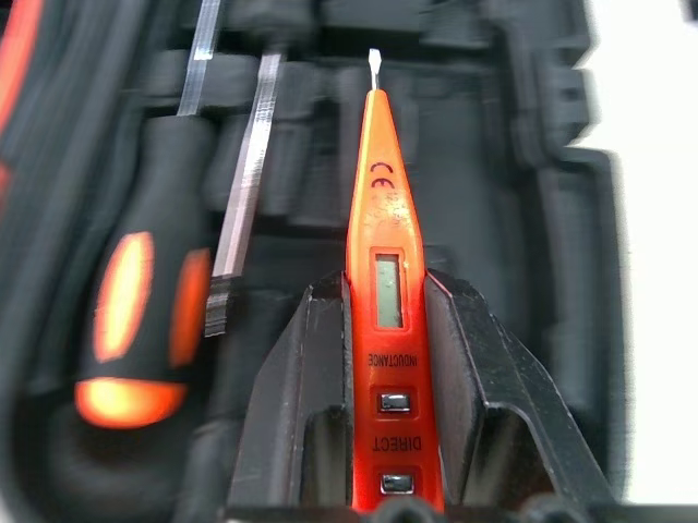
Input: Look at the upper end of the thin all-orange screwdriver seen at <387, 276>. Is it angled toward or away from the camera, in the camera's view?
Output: away
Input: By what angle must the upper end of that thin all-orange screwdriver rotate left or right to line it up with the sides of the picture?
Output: turn it right by 4°
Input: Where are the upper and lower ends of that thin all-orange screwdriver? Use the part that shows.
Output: <372, 49> and <403, 510>
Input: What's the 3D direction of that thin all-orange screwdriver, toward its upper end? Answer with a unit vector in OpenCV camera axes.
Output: x=-0.03, y=-0.92, z=0.39
